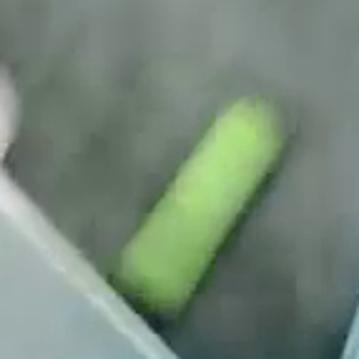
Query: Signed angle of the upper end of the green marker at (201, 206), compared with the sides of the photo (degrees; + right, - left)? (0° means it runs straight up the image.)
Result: 35
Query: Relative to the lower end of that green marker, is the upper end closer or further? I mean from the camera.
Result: further
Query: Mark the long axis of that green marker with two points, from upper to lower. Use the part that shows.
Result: (271, 105) and (134, 303)
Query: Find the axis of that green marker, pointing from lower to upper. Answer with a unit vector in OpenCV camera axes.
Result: x=0.56, y=-0.78, z=0.26
